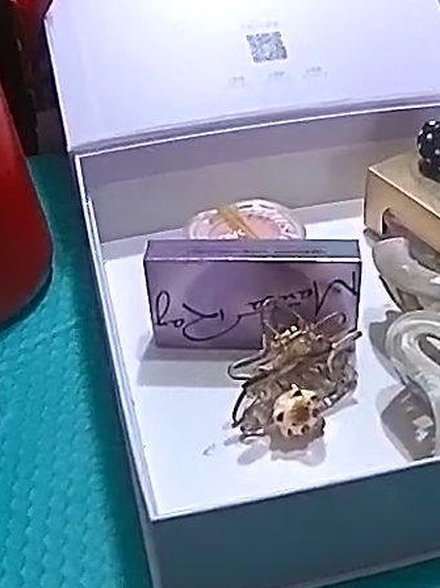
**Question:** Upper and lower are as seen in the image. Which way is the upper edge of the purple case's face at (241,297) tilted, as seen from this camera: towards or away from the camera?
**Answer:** towards

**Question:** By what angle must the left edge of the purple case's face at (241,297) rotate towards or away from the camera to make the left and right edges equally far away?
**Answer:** turn it 3° towards the camera

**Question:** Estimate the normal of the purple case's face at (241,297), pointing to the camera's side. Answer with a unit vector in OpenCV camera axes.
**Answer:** (-0.05, 0.65, -0.76)

